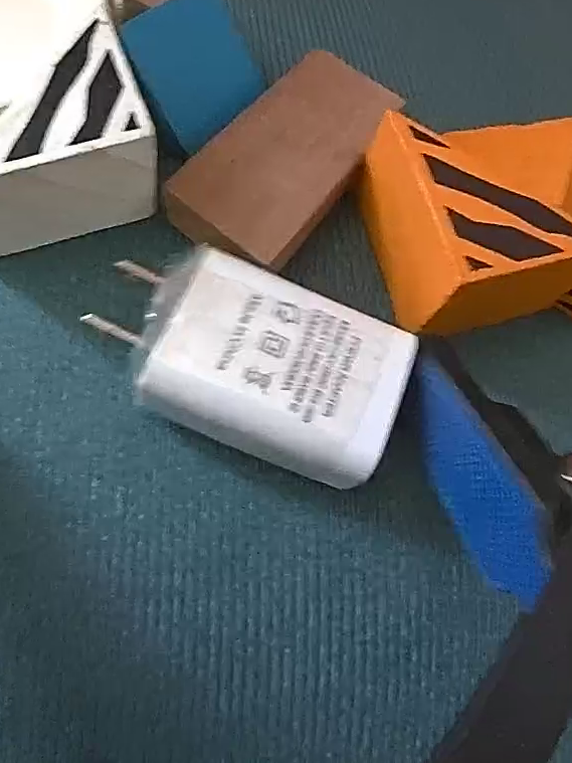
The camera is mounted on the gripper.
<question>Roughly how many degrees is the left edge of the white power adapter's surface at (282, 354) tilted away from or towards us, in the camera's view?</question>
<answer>Towards by 12 degrees</answer>
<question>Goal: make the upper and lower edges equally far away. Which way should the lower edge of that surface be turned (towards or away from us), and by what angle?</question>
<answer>Turn it away from us by 16 degrees</answer>
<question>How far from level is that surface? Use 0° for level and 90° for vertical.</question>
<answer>3 degrees</answer>
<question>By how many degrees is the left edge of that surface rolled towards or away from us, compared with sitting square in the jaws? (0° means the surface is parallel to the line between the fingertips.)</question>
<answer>Away by 1 degree</answer>
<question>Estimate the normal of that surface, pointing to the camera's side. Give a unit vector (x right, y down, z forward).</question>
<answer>[0.20, -0.23, -0.95]</answer>
